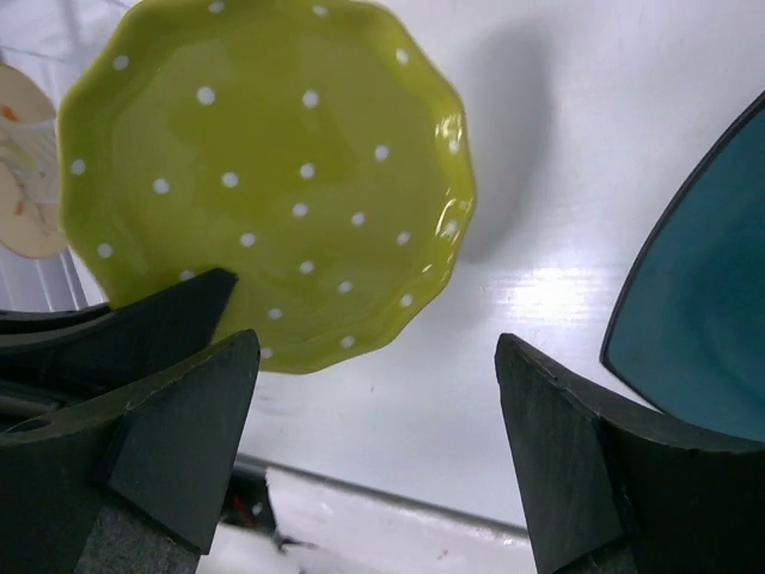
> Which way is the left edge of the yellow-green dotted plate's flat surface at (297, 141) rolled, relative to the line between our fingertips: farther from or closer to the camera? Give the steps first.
Normal (right, down, forward): x=0.12, y=0.38, z=-0.92
Line between the fingertips: x=1.00, y=0.00, z=-0.03
Result: Closer to the camera
